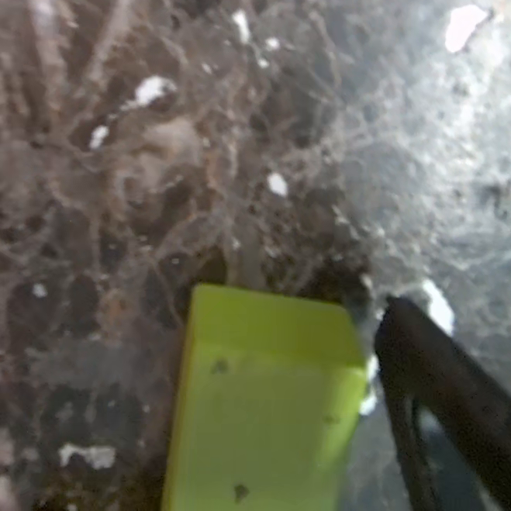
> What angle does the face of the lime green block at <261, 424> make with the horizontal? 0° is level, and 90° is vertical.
2°
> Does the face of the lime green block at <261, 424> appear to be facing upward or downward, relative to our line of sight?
Down
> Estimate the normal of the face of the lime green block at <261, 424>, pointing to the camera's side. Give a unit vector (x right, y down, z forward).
[0.07, 0.56, -0.82]
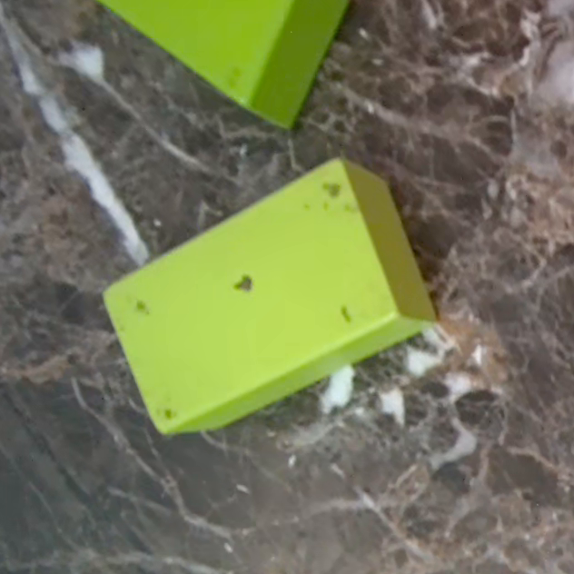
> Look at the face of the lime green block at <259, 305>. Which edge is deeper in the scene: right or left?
The left edge
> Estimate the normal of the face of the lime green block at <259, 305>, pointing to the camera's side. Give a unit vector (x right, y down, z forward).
[-0.64, -0.09, -0.77]
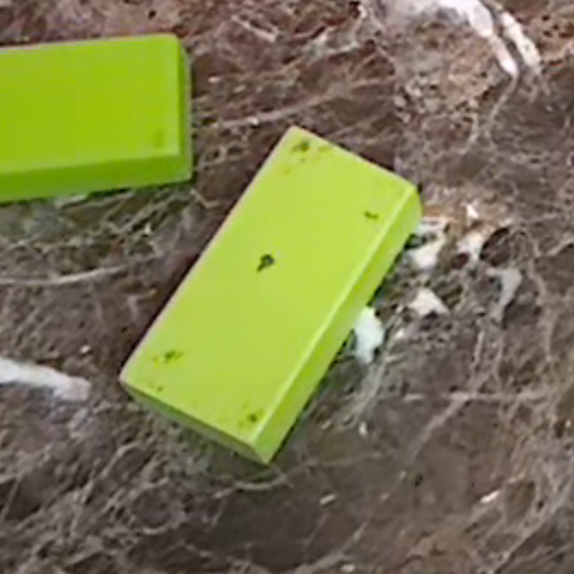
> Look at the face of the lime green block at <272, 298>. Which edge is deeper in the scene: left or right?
The left edge
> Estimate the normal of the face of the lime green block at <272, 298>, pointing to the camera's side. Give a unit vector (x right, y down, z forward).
[-0.17, -0.36, -0.92]
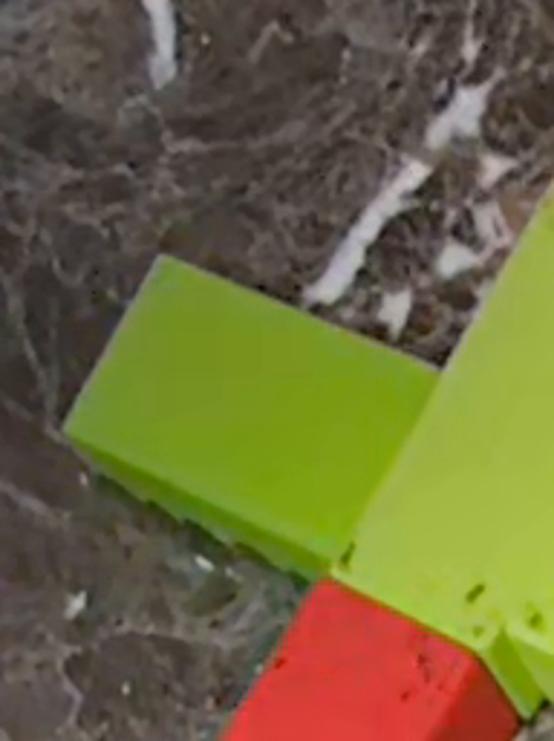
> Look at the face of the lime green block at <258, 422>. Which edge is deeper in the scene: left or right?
The left edge
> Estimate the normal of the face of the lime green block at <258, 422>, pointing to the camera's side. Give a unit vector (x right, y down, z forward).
[-0.50, -0.59, -0.64]
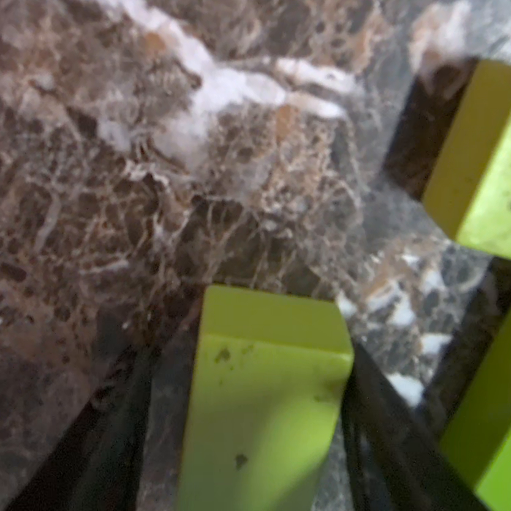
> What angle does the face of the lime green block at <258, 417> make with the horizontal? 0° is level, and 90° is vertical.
1°
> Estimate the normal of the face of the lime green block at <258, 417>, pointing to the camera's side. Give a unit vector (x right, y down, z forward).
[0.04, 0.53, -0.85]
